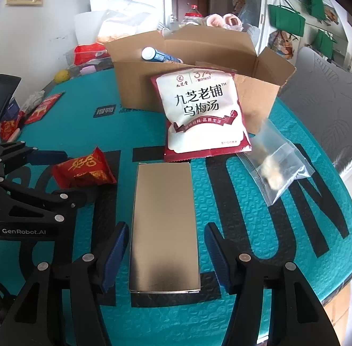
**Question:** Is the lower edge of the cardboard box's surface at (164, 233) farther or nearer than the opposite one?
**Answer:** Nearer

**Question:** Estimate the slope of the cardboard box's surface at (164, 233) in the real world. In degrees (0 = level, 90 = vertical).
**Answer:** 2°

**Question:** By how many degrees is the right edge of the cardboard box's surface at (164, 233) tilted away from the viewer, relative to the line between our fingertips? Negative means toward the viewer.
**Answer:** -2

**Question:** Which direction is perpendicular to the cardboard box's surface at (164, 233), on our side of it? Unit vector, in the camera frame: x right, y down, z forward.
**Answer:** [0.02, -0.56, -0.83]

